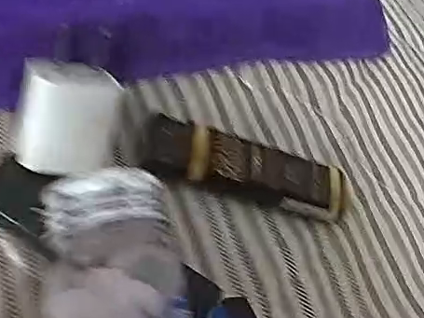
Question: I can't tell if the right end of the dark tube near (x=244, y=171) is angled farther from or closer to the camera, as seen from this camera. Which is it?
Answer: Farther from the camera.

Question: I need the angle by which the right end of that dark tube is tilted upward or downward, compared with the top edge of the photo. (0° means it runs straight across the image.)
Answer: Downward by 16°.

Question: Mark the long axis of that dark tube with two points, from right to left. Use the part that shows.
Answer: (x=351, y=202) and (x=136, y=139)

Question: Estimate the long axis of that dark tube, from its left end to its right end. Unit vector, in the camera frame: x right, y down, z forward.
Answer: [0.93, 0.27, 0.26]

